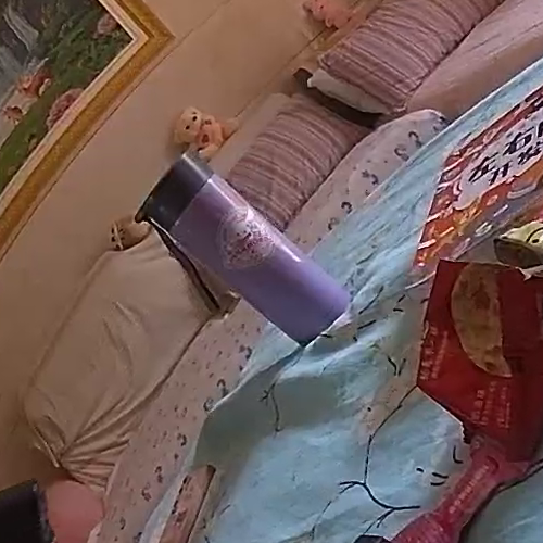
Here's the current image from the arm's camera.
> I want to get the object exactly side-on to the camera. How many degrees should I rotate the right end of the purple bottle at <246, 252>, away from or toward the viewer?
Turn it 3° toward the viewer.
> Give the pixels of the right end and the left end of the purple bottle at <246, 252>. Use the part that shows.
<334, 326> and <162, 176>
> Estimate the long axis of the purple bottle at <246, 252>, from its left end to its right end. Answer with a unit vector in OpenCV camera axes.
x=0.78, y=0.62, z=0.10
